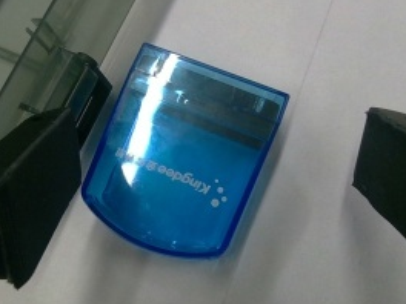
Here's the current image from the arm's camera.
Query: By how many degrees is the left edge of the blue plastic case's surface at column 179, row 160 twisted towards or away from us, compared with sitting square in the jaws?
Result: away from us by 1 degree
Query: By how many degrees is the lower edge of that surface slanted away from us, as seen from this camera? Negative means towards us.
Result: -10
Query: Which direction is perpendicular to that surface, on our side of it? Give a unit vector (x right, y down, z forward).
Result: x=0.00, y=-0.19, z=-0.98
